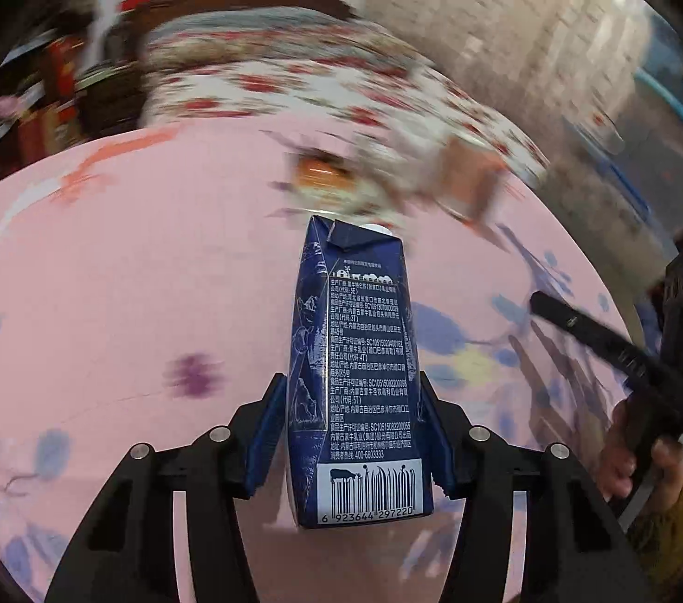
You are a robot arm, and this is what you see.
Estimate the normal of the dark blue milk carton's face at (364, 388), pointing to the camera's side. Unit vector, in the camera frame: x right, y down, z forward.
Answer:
[0.25, -0.53, -0.81]
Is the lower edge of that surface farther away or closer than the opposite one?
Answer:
closer
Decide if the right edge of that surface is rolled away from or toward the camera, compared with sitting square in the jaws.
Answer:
away from the camera
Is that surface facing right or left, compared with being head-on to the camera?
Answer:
right
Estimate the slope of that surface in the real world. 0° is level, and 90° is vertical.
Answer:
2 degrees
